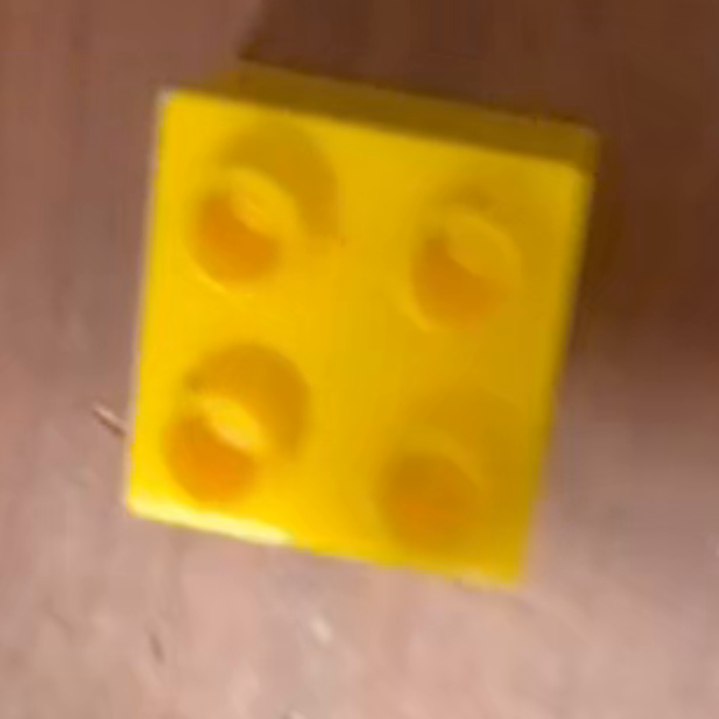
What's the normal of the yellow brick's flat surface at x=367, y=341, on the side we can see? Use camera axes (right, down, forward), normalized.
[-0.21, 0.15, -0.97]
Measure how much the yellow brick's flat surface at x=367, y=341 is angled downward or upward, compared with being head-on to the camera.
8° down
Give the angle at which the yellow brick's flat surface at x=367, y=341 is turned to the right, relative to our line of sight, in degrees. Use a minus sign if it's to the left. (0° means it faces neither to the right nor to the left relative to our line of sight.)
-12
